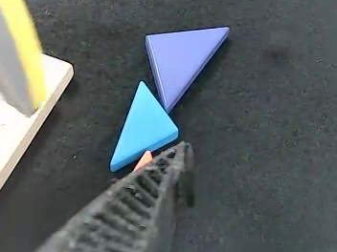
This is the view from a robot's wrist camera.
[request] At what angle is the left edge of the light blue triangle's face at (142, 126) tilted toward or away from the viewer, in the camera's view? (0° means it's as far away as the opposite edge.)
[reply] Away by 4 deg
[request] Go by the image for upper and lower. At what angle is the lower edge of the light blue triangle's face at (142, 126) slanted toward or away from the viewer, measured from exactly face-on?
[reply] Toward by 29 deg
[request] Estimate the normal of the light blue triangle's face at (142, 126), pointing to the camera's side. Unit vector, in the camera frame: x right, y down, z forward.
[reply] x=-0.01, y=-0.49, z=-0.87
